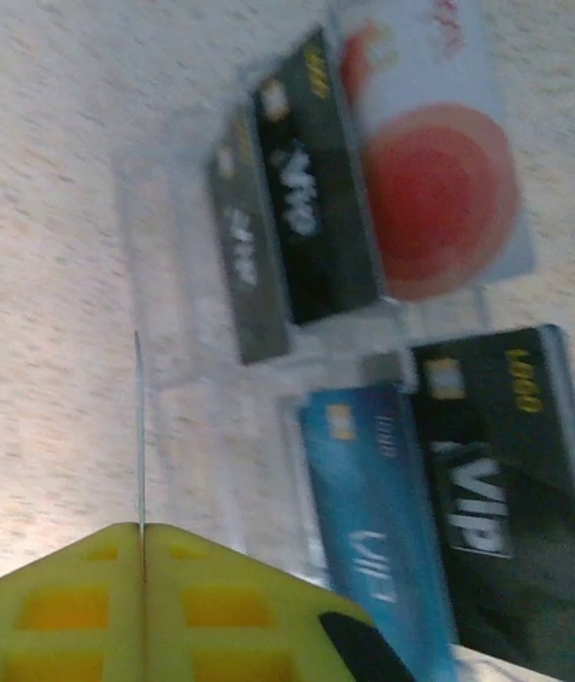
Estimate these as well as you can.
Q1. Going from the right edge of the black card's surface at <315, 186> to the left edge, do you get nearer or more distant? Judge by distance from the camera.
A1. more distant

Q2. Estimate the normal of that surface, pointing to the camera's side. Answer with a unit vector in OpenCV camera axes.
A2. (-0.76, 0.08, -0.64)

